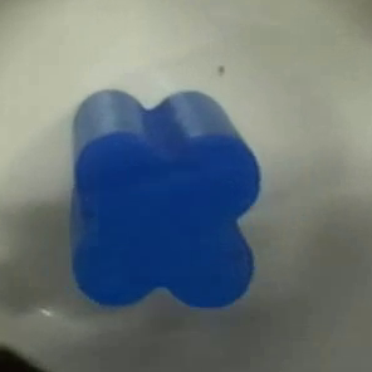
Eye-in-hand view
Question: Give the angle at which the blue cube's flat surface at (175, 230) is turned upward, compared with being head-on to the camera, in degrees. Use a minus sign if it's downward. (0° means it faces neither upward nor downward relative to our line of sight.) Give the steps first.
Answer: Normal (right, down, forward): (0.03, 0.35, -0.94)
Result: -23

